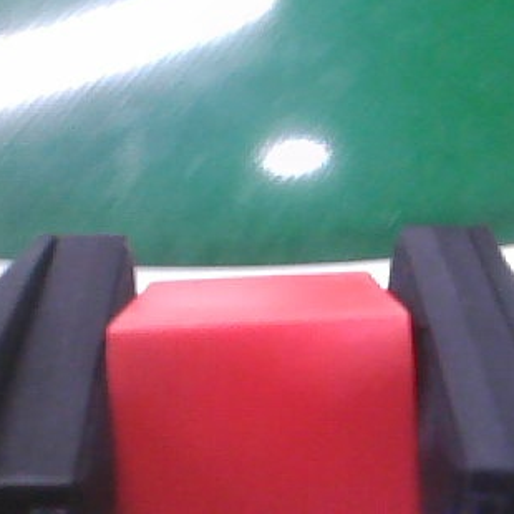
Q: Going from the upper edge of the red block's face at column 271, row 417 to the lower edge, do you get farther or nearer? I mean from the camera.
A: farther
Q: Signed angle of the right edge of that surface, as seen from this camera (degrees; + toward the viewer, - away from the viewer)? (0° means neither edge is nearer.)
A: -4
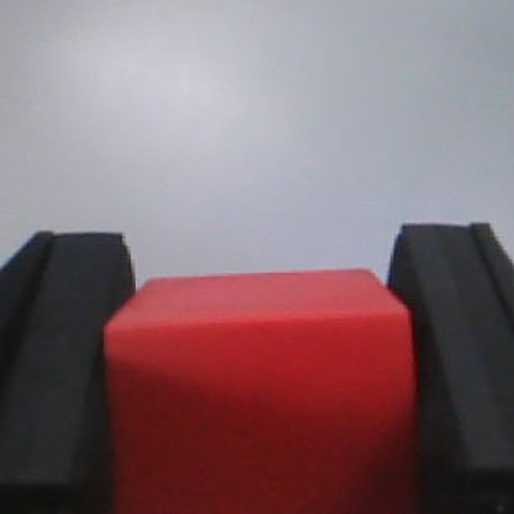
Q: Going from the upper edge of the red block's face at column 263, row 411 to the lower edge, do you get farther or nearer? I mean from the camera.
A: farther
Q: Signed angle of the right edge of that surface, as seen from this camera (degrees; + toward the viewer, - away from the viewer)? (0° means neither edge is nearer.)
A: -2
